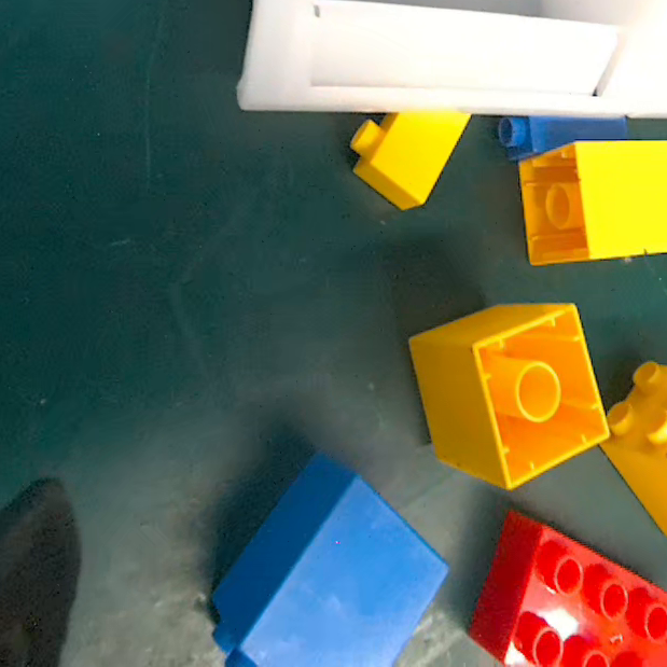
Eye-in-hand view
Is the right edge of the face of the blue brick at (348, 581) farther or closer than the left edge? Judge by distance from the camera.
Farther
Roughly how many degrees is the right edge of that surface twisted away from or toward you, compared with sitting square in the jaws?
Away by 23 deg
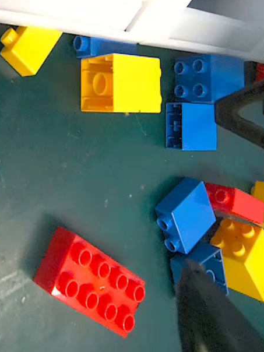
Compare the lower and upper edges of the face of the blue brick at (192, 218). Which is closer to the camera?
Upper
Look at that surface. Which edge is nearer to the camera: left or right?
Left
